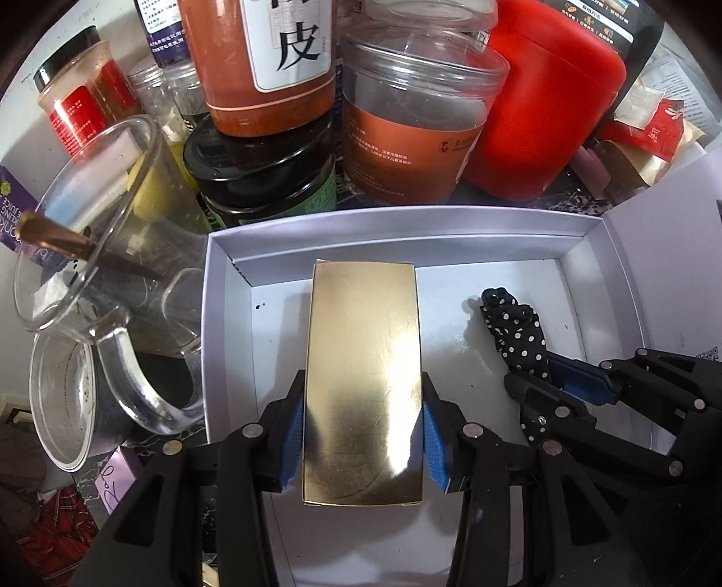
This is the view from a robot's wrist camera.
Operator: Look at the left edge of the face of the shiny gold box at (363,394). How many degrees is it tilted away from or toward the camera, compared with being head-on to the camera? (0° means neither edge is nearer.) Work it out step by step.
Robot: Normal (right, down, forward): x=0.06, y=-0.36, z=-0.93
Result: Toward by 4 degrees.
